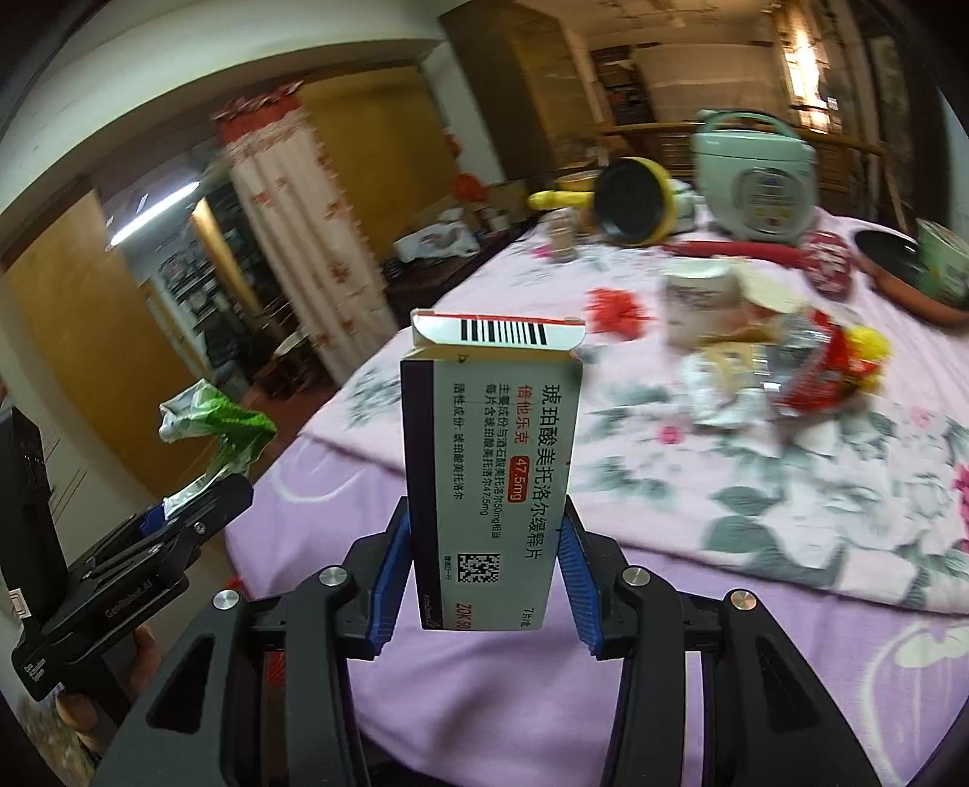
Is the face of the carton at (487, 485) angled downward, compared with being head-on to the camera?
yes

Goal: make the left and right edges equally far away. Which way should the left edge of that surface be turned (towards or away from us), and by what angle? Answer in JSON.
{"turn": "away", "degrees": 5}

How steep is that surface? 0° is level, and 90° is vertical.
70 degrees

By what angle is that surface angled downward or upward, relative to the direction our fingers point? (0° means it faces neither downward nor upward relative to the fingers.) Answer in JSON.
{"direction": "down", "degrees": 5}

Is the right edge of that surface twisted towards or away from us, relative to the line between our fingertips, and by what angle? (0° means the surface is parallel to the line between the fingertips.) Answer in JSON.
{"direction": "away", "degrees": 4}

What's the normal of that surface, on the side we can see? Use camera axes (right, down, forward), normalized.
(0.06, 0.29, -0.96)

